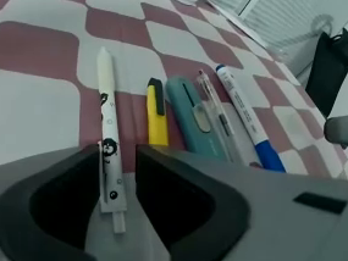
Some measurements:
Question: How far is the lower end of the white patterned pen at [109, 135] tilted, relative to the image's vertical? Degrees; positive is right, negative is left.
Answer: 4

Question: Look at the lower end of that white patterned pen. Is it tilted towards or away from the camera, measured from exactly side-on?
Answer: towards the camera

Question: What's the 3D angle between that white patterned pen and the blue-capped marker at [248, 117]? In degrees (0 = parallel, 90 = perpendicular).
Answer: 3 degrees

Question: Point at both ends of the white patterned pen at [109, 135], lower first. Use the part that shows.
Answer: [116, 234] and [104, 48]

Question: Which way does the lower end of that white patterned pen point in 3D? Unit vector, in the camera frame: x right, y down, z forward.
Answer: x=0.25, y=0.89, z=-0.38

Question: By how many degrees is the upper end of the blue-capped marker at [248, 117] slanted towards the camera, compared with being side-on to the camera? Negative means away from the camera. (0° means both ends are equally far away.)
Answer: -17

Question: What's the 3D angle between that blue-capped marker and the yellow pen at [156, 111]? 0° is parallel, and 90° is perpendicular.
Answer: 8 degrees

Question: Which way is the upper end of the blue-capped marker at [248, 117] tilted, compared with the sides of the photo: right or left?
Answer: left

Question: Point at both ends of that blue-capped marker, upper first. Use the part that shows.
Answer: [219, 65] and [275, 175]

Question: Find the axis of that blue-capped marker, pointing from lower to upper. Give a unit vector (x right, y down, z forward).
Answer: x=-0.26, y=-0.91, z=0.33

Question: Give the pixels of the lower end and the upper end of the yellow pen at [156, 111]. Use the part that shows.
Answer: [159, 146] and [153, 78]

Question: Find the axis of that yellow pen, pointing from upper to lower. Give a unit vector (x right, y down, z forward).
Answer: x=0.12, y=0.93, z=-0.34

